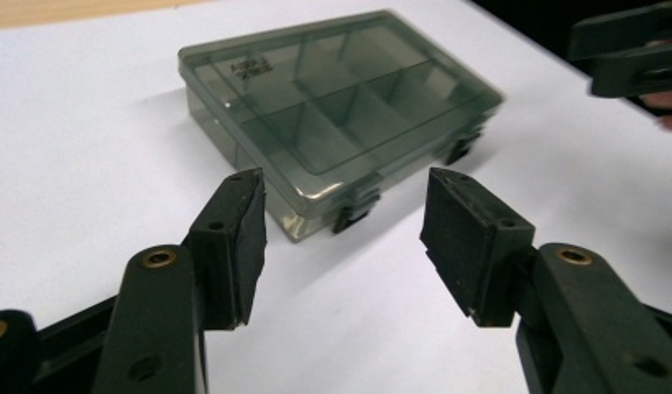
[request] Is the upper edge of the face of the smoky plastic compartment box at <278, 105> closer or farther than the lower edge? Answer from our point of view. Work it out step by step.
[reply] Normal (right, down, forward): (0.28, -0.62, -0.73)
Result: Farther
